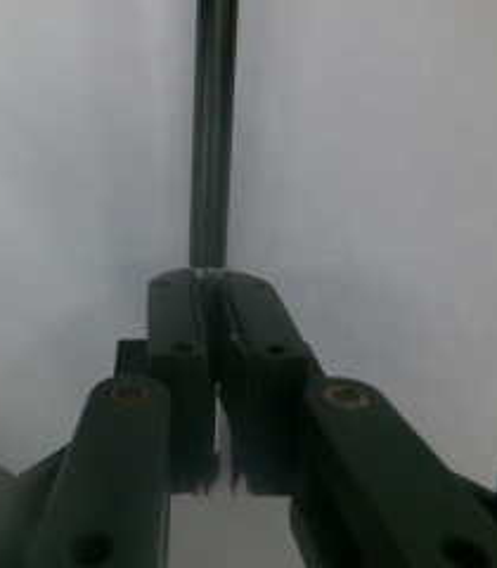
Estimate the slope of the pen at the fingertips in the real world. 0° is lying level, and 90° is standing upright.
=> 5 degrees
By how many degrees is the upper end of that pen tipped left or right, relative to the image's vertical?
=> 2 degrees right
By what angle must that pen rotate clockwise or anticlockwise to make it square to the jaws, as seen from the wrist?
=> 0 degrees
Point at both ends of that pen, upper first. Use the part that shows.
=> (x=216, y=0) and (x=208, y=266)
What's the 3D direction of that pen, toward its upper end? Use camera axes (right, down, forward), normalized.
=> (0.05, -0.97, -0.23)
